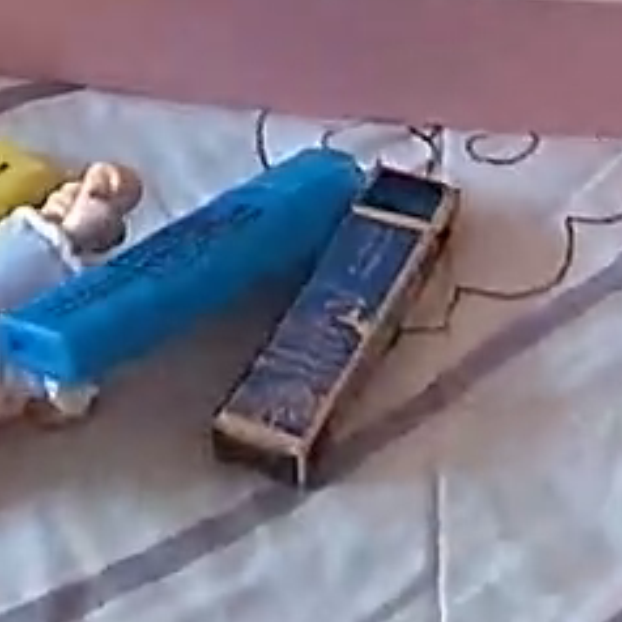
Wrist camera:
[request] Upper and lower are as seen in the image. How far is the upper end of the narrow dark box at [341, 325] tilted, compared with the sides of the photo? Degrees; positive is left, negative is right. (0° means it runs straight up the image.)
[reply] -32
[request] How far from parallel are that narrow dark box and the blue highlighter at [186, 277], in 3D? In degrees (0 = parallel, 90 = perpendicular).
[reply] 23°
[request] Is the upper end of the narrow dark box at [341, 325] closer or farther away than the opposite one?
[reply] farther away
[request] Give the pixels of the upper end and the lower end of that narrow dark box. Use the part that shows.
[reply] [431, 177] and [247, 469]
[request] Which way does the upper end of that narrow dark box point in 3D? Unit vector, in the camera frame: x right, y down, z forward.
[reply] x=0.43, y=-0.72, z=0.54
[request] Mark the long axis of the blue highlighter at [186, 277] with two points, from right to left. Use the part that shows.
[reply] [368, 169] and [0, 375]
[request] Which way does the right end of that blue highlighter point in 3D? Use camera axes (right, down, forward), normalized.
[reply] x=0.55, y=-0.39, z=0.74
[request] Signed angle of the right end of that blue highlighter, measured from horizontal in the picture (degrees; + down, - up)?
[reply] -29
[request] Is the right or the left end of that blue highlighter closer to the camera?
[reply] left
